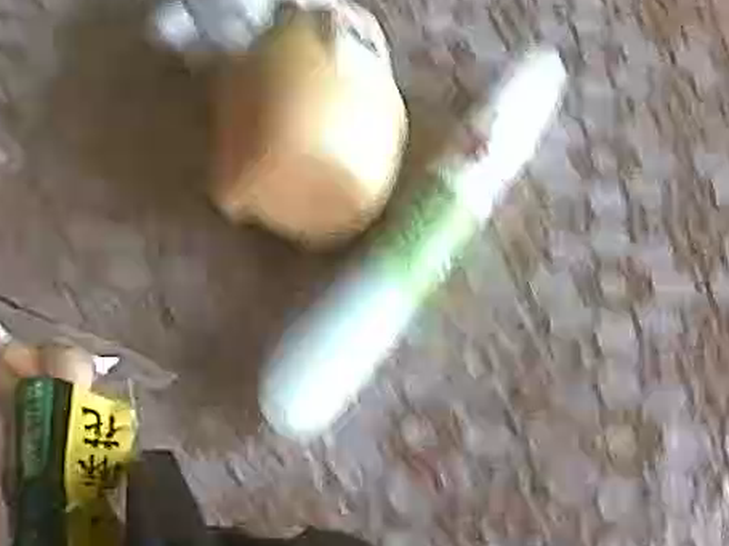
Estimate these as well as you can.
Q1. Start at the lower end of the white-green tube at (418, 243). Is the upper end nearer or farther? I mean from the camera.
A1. Farther

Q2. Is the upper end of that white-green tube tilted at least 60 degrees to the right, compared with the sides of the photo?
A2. No

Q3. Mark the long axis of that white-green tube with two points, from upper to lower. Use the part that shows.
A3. (559, 55) and (270, 426)

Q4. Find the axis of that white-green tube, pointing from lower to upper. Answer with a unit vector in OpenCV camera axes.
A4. [0.54, -0.66, 0.52]

